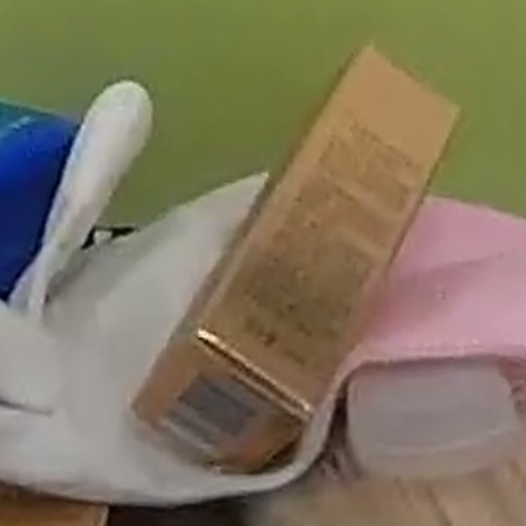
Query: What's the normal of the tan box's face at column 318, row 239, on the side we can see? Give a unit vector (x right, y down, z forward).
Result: [0.38, -0.47, -0.80]
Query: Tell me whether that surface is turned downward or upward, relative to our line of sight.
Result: up
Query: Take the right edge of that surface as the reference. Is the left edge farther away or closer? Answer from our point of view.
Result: closer
